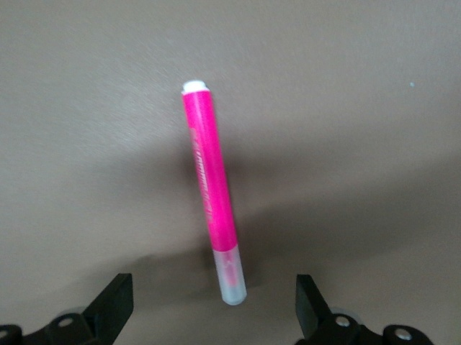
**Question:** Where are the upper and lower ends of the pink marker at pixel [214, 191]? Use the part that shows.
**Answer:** [195, 80] and [234, 305]

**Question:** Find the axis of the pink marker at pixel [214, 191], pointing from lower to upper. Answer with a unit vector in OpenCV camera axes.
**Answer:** (-0.16, -0.97, -0.18)

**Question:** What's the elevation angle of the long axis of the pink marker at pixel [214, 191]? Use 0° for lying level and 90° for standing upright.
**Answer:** 0°

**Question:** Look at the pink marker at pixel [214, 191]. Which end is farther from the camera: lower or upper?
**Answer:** lower

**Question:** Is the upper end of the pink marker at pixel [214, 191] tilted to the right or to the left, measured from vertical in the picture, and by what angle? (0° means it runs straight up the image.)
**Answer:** left by 10°

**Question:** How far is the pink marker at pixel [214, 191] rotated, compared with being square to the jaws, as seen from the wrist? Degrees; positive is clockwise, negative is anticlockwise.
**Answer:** -8

